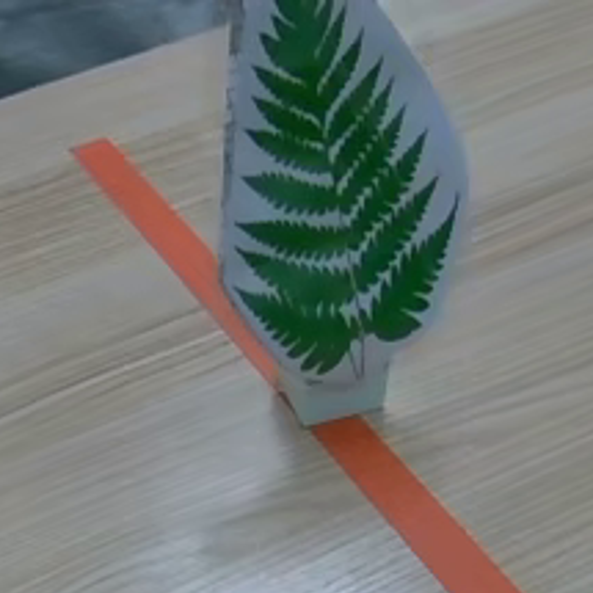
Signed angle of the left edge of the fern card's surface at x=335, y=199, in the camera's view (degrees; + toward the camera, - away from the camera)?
12
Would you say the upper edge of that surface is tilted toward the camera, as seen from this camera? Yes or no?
Yes
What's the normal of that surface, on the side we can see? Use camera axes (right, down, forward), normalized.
[0.17, 0.38, -0.91]
